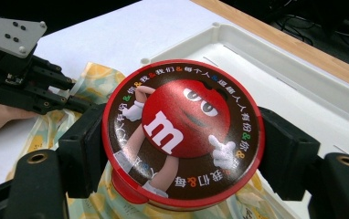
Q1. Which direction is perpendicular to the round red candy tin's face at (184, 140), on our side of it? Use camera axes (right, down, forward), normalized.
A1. [0.07, -0.49, -0.87]

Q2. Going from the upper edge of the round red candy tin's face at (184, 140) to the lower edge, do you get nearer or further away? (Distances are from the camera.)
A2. Nearer.

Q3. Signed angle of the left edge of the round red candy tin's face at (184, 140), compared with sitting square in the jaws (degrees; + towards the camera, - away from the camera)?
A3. 0

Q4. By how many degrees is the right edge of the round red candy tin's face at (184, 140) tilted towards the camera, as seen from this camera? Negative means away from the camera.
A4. -7

